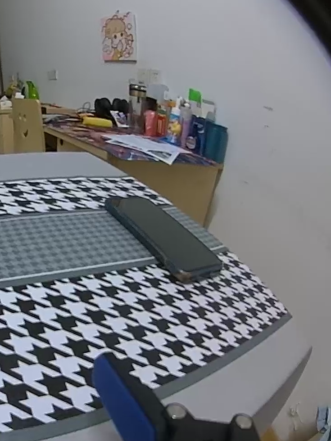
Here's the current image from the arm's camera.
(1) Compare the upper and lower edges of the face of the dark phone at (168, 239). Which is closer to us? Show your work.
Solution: Normal (right, down, forward): [0.28, -0.87, -0.39]
Result: lower
